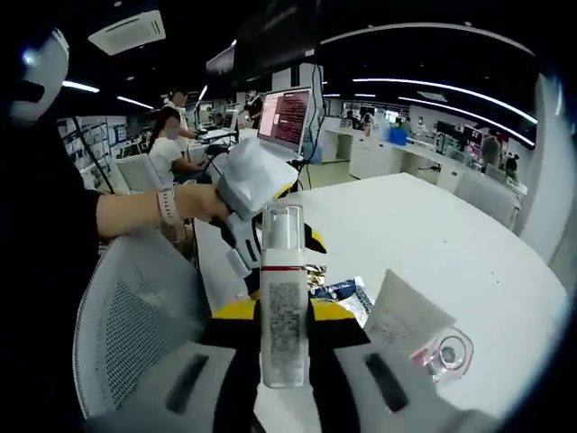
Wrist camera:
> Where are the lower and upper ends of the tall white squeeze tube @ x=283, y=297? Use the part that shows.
x=284, y=387 and x=282, y=205
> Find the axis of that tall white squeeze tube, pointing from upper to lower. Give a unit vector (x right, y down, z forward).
(0.01, 0.94, -0.34)
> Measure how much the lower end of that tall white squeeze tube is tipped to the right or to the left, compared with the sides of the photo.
1 degree to the right
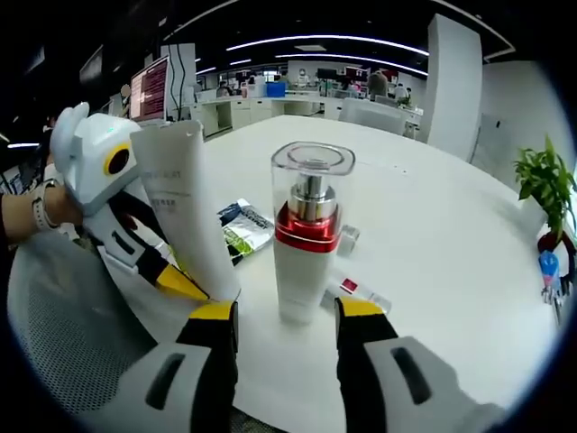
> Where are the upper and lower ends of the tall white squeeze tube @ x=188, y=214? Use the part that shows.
x=164, y=121 and x=228, y=302
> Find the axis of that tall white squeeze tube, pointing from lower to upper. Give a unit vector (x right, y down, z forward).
(-0.04, -0.83, -0.56)
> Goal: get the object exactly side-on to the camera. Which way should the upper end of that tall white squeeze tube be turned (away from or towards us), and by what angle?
turn it 35 degrees away from us
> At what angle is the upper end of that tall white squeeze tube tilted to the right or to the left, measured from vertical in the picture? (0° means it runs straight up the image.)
19 degrees to the left
